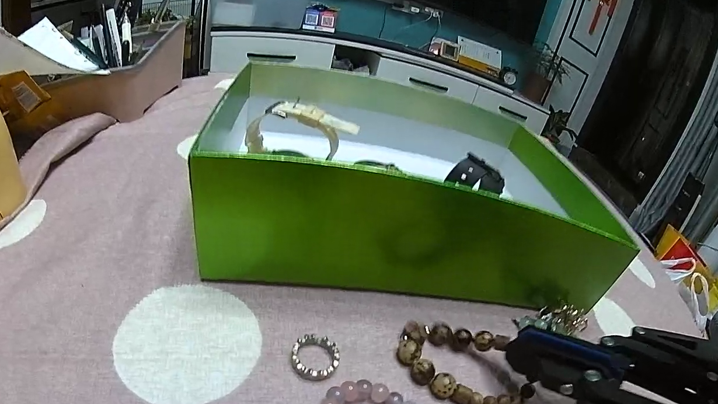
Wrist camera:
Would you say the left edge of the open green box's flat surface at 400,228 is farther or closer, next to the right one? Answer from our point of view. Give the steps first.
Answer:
Normal (right, down, forward): x=0.12, y=0.55, z=-0.83
Result: closer
